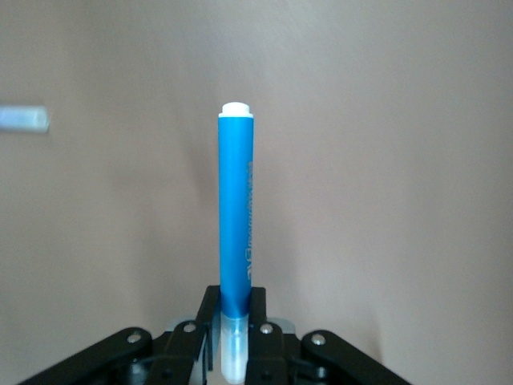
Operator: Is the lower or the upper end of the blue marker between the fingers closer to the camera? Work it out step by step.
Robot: Ends: upper [236, 102]; lower [233, 383]
Axis, lower to upper (right, down, forward): x=0.03, y=-0.98, z=-0.20
Result: Upper.
